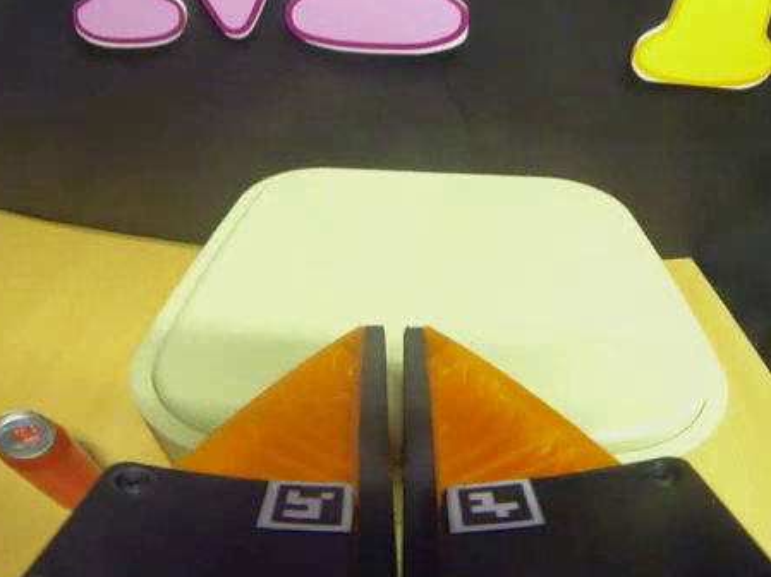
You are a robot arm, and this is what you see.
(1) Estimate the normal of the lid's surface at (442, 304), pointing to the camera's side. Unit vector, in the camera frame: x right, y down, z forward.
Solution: [0.02, -0.75, -0.66]
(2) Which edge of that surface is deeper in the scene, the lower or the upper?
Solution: The upper edge
